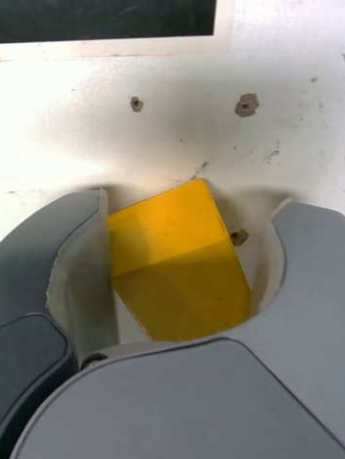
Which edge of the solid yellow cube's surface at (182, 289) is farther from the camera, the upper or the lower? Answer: the lower edge
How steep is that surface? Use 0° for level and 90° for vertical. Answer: 8°
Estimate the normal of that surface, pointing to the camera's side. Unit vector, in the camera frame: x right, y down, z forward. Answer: x=0.10, y=0.40, z=-0.91
